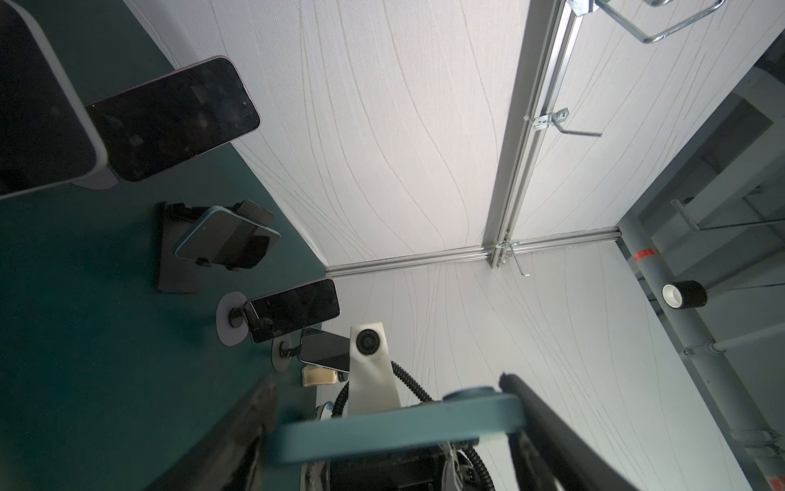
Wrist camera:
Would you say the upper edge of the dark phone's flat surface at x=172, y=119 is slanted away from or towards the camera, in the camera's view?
Towards
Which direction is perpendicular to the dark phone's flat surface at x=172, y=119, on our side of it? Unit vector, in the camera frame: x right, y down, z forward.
x=0.50, y=0.55, z=-0.67
